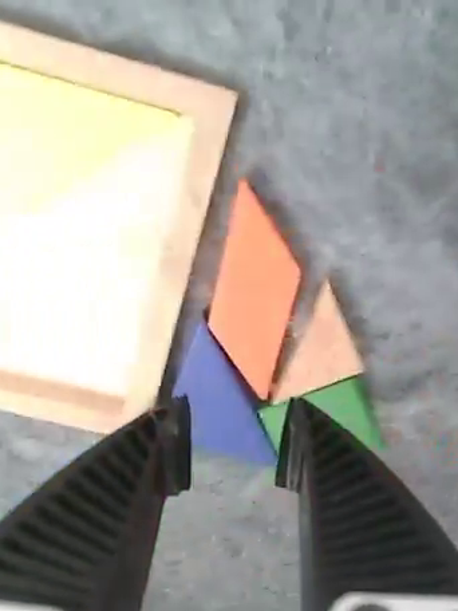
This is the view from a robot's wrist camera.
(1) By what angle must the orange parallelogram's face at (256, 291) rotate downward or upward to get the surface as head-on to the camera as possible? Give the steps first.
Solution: Normal (right, down, forward): (-0.02, 0.38, -0.93)
Result: turn it up by 21°
